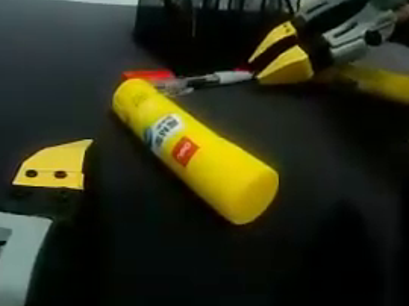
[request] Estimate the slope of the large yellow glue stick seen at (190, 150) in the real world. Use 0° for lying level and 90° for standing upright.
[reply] 0°
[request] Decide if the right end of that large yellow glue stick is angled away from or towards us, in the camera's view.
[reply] Towards us
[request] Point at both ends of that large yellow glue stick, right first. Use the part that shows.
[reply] (266, 209) and (120, 85)
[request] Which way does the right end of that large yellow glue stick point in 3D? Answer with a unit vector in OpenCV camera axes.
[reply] x=0.60, y=0.50, z=-0.63
